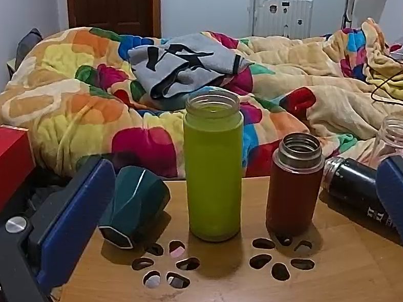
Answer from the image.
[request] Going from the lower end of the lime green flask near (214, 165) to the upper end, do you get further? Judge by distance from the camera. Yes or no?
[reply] no
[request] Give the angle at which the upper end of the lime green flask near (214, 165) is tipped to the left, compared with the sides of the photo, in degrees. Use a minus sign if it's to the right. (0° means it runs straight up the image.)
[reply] 0
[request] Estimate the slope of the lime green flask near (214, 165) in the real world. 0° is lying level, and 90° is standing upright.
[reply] 87 degrees
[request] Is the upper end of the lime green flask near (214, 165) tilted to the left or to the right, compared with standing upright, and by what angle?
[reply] right by 1 degree
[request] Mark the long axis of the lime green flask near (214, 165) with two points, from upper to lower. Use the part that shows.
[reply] (215, 88) and (214, 241)
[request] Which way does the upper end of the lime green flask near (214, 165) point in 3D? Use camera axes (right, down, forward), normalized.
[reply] [0.00, -0.86, -0.51]
